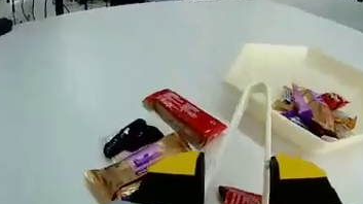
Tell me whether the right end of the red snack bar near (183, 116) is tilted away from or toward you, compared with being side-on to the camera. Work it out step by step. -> Ends: right (218, 141); left (150, 90)
Axis, left to right (right, down, forward): (0.64, 0.46, -0.61)
Result: toward me
